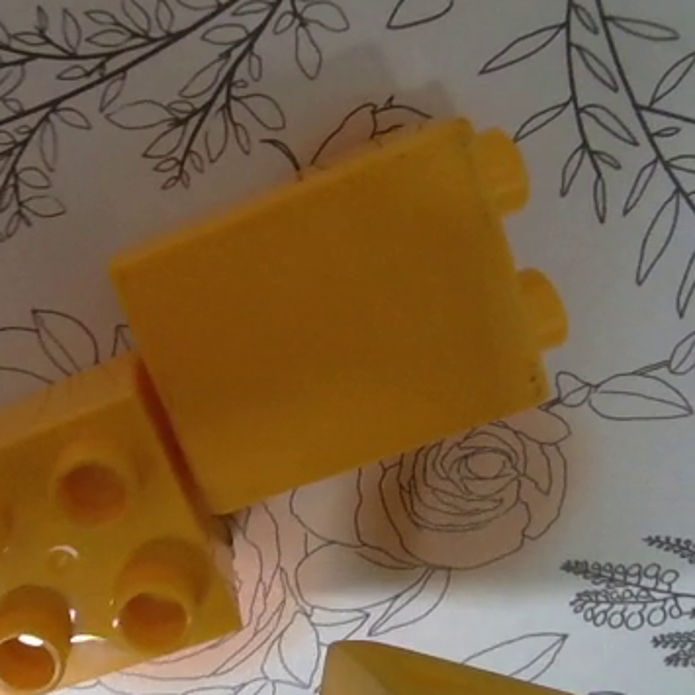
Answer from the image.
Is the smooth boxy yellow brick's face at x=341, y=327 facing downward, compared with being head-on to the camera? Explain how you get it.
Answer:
Normal (right, down, forward): (0.21, 0.27, -0.94)
Result: yes
